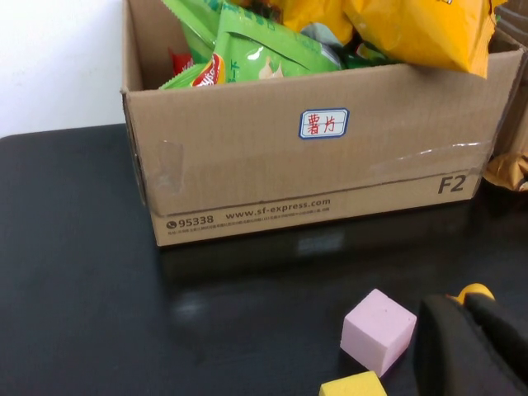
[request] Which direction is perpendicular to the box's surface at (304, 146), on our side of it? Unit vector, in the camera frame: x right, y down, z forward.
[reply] x=0.23, y=0.66, z=-0.71
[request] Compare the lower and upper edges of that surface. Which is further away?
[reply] the lower edge
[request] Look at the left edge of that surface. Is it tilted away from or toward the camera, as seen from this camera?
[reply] toward the camera
